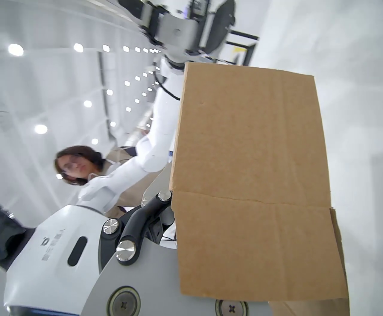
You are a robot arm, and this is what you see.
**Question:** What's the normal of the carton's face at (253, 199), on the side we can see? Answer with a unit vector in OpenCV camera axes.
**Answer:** [-0.01, -0.32, -0.95]

